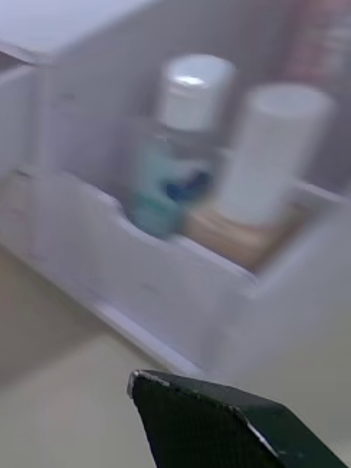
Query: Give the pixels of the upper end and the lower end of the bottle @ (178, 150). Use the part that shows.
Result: (201, 55) and (156, 237)
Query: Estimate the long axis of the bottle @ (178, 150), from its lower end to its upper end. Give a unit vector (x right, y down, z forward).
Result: [0.18, -0.84, -0.51]
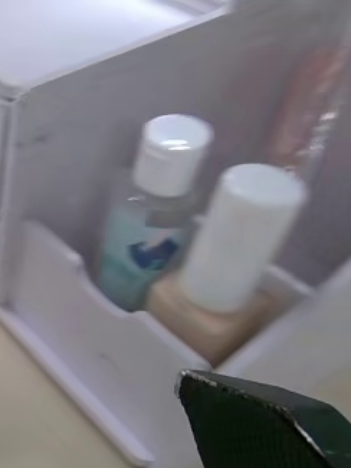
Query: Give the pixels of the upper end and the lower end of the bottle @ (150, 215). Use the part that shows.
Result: (185, 115) and (118, 307)
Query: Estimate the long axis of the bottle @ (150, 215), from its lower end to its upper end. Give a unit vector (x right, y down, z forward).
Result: [0.29, -0.84, -0.45]
